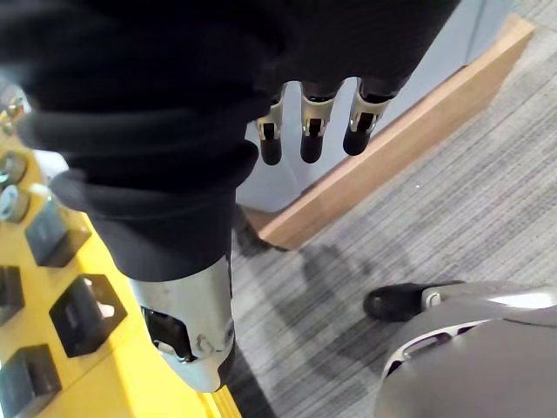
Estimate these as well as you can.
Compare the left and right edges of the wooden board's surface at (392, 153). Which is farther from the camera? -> Right.
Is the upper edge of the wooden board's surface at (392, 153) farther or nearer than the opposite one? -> Nearer.
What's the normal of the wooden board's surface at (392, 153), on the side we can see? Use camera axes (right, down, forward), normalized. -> x=0.51, y=0.74, z=-0.43
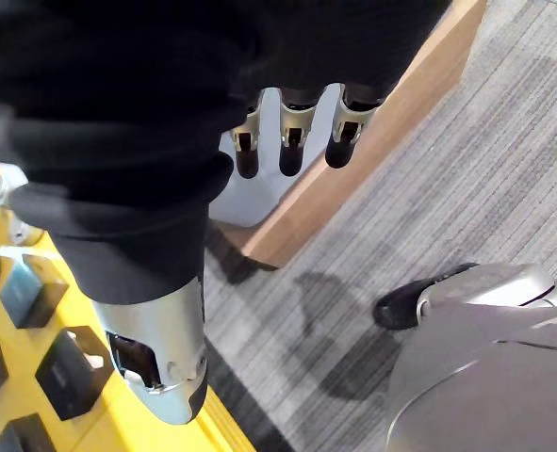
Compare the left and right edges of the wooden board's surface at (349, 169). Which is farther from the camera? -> Right.
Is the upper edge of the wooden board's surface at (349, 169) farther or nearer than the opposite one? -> Nearer.
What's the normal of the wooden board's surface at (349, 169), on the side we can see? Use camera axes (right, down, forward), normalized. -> x=0.67, y=0.61, z=-0.42
